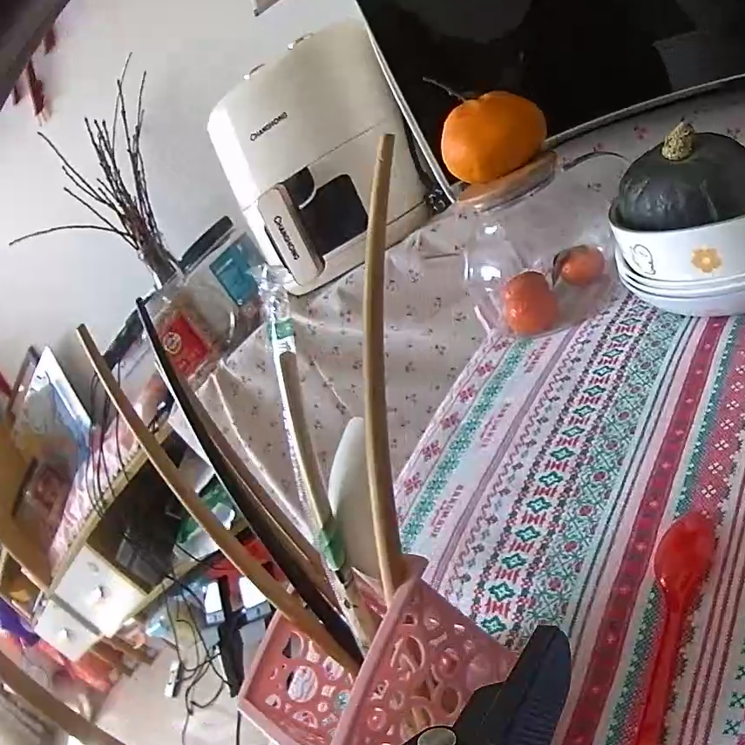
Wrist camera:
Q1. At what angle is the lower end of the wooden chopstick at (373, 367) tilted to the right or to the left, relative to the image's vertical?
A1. 1 degree right.

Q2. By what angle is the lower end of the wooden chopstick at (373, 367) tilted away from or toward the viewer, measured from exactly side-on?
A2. 9 degrees away.

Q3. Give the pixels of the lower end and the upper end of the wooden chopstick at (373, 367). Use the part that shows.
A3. (399, 600) and (388, 133)

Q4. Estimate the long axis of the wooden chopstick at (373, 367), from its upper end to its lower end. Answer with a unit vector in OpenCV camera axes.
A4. x=0.06, y=0.99, z=0.14

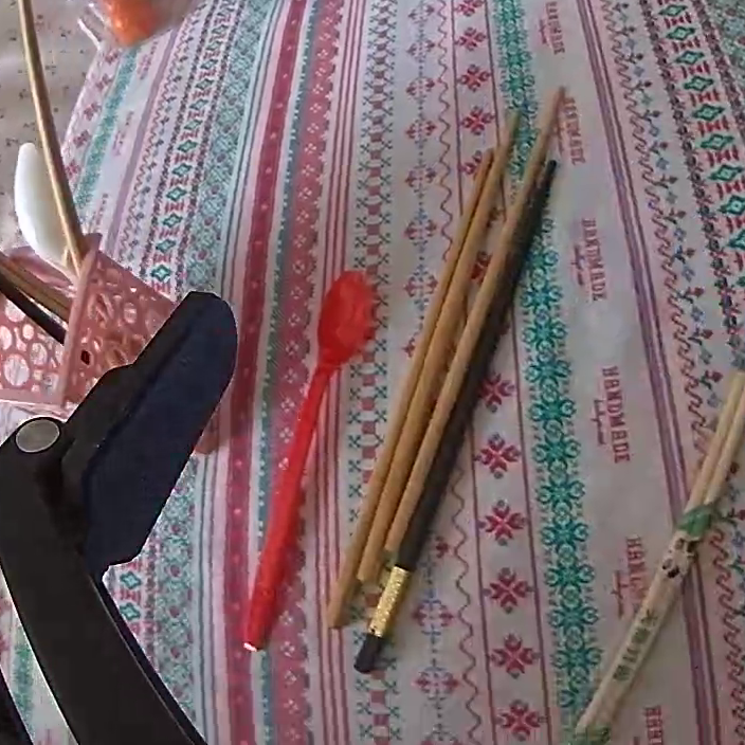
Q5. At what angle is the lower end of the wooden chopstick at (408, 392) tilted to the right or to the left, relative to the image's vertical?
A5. 18 degrees left.

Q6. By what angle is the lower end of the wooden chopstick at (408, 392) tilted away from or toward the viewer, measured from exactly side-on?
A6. 9 degrees toward.

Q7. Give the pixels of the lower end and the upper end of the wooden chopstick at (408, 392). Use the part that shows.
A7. (330, 624) and (487, 155)

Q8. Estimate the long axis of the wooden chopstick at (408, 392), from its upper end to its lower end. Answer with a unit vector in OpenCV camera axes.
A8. x=-0.33, y=0.93, z=-0.14

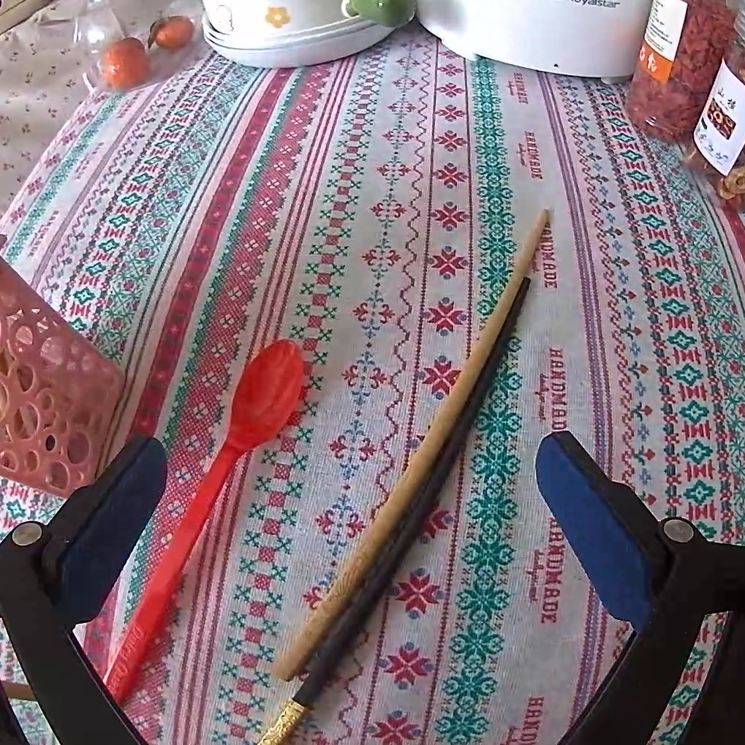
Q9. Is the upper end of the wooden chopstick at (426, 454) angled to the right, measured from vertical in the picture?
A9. Yep.

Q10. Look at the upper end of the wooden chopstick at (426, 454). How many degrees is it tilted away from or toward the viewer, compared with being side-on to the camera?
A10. 19 degrees away.

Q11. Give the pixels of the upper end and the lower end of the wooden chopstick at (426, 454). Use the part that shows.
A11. (546, 210) and (278, 678)

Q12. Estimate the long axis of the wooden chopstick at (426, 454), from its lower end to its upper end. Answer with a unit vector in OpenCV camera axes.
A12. x=0.51, y=-0.80, z=0.32

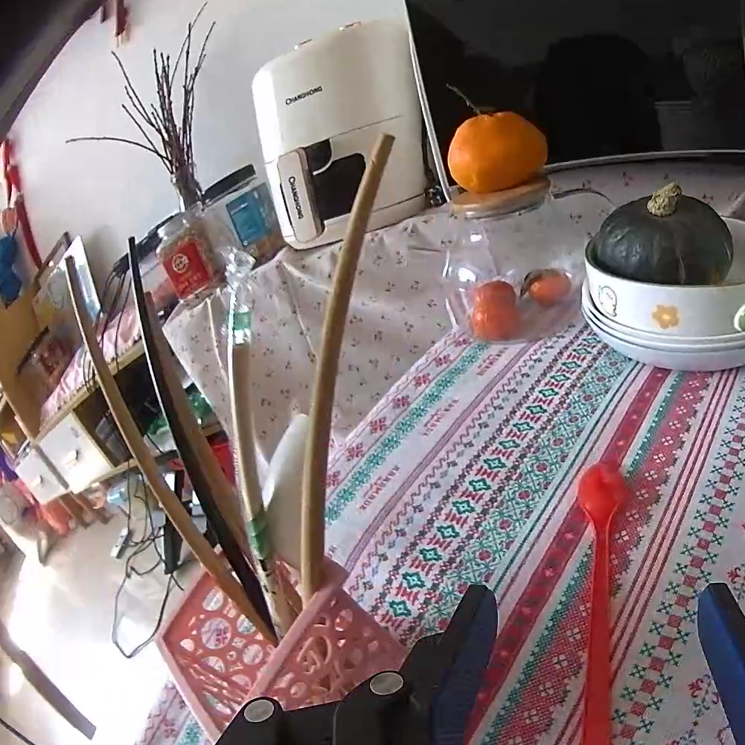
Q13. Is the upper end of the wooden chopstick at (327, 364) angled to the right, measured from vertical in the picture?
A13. Yep.

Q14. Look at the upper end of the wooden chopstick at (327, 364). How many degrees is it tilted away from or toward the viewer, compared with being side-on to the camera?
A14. 18 degrees toward.

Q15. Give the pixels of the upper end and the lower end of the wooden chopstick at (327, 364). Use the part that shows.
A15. (388, 134) and (316, 602)

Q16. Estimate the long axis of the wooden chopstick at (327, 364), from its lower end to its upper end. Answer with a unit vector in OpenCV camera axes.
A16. x=0.16, y=-0.96, z=-0.24

